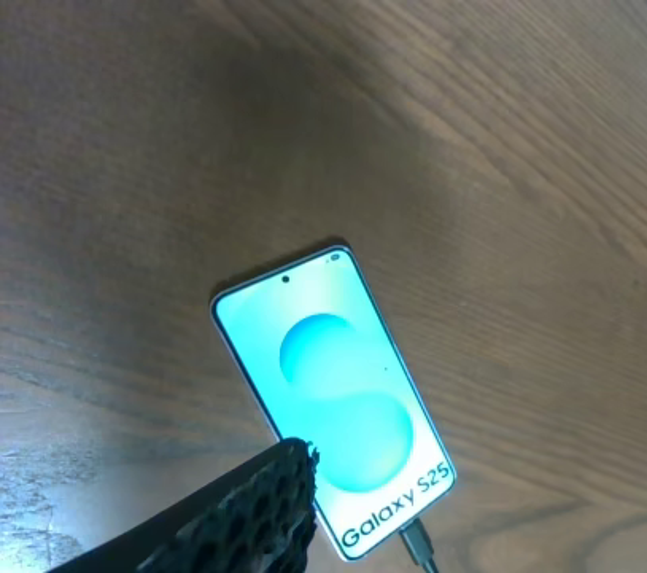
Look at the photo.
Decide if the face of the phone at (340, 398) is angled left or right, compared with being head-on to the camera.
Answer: Right
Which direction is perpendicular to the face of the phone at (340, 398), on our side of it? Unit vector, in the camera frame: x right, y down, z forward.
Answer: [0.26, -0.07, -0.96]
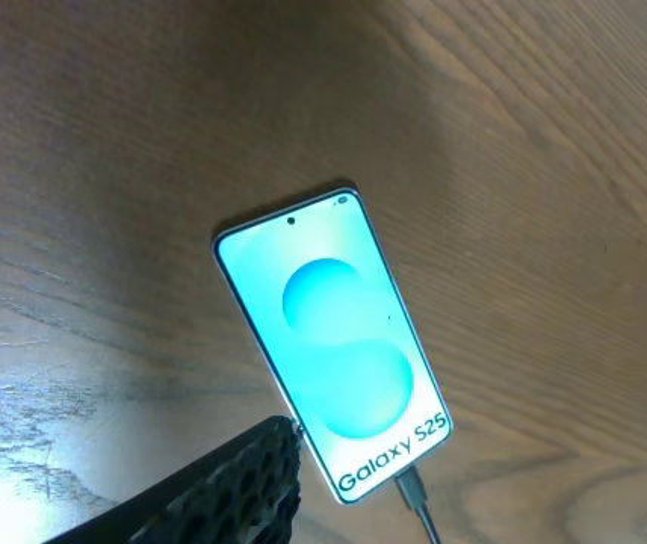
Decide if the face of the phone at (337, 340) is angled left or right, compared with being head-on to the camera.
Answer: Right
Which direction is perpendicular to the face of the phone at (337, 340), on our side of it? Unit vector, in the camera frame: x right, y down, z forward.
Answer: [0.28, 0.04, -0.96]
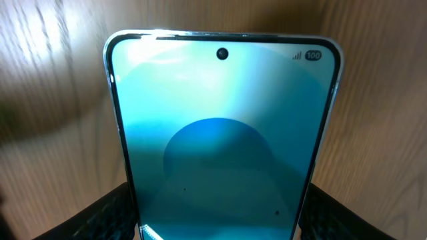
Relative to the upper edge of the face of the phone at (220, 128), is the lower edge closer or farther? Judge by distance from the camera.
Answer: Farther
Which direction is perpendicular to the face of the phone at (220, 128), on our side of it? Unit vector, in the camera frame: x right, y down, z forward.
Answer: [-0.04, 0.37, -0.93]
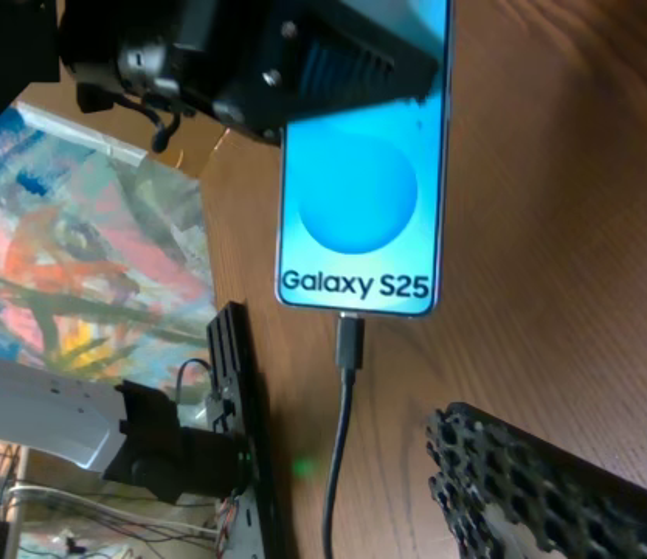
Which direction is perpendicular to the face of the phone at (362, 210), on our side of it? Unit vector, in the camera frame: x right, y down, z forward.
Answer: [-0.27, 0.01, -0.96]
